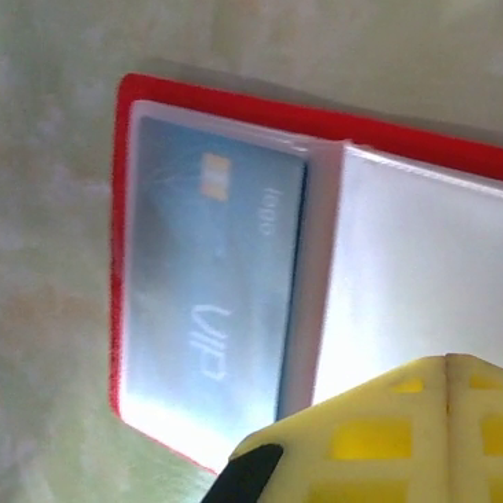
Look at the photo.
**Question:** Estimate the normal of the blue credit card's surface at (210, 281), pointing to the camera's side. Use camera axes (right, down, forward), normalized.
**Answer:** (-0.67, 0.24, -0.71)

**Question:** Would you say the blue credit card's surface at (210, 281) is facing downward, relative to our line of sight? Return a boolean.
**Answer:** True

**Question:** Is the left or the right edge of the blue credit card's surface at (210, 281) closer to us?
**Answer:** The right edge.

